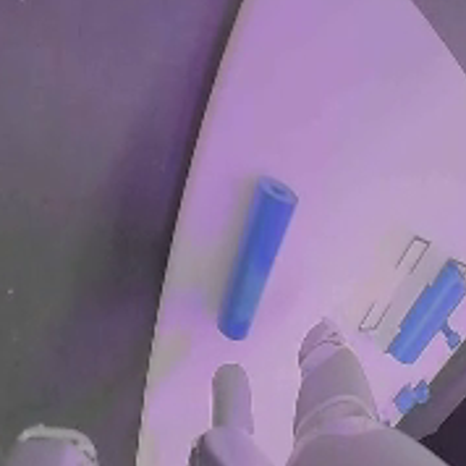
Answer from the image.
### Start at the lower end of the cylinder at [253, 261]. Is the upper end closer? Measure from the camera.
yes

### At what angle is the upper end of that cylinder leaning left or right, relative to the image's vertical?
right by 17 deg

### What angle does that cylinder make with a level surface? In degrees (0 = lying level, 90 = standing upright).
2 deg

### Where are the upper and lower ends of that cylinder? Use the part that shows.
[279, 183] and [230, 338]

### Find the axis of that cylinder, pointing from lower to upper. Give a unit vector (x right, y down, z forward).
(0.29, -0.86, -0.41)

